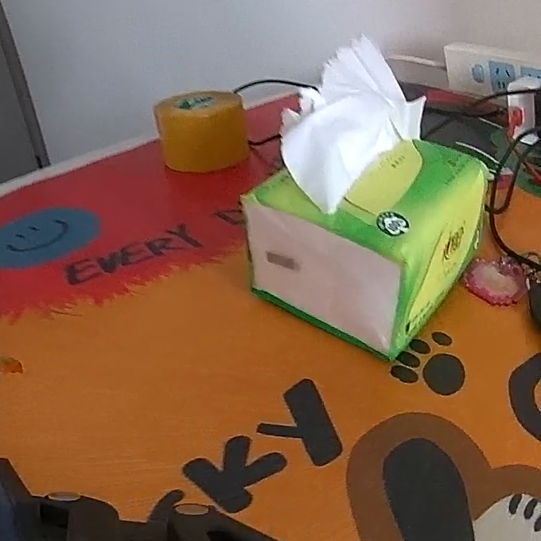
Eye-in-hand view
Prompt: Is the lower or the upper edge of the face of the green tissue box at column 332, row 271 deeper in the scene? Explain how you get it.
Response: Normal (right, down, forward): x=-0.61, y=0.44, z=-0.66
Result: the lower edge

